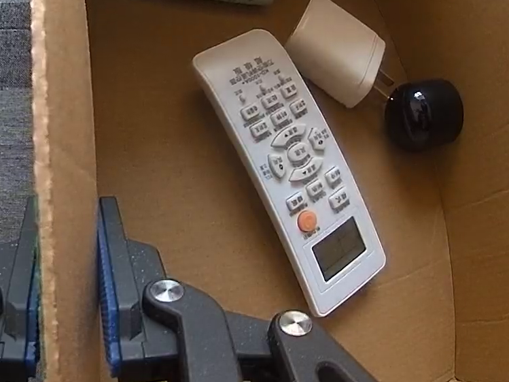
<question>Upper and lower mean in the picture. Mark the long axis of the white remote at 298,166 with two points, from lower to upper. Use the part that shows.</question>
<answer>352,302 and 228,35</answer>
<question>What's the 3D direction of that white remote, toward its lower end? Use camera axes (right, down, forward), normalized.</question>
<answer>x=0.44, y=0.90, z=0.08</answer>
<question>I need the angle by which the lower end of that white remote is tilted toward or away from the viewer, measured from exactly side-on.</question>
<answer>5 degrees away from the viewer.</answer>
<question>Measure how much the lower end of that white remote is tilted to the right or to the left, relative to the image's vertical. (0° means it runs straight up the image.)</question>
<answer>25 degrees to the right.</answer>
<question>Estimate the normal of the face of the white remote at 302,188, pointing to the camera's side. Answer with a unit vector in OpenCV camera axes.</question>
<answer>x=0.41, y=-0.12, z=-0.91</answer>
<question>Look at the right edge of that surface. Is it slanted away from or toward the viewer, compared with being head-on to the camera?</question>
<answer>Away from the viewer.</answer>
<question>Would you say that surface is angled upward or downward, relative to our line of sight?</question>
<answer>Upward.</answer>
